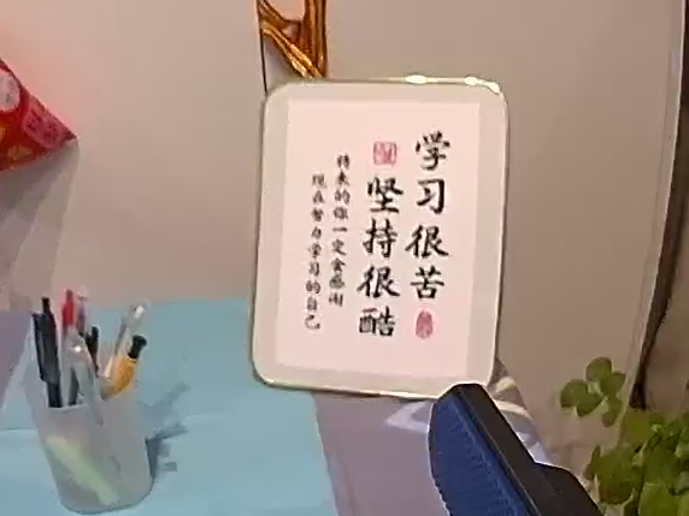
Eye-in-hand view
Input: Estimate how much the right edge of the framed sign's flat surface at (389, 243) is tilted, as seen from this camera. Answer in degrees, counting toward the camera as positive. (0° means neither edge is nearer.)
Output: 6
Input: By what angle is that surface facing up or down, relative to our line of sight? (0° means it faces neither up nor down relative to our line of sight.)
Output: down by 1 degree
